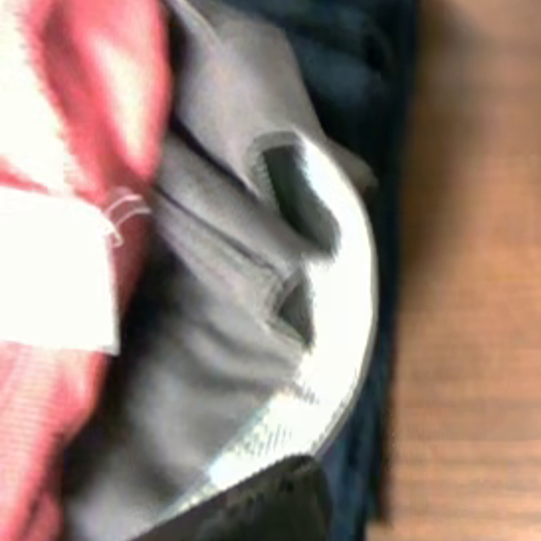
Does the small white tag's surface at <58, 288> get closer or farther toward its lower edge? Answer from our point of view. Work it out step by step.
Normal (right, down, forward): (-0.49, 0.13, -0.86)
Result: Farther.
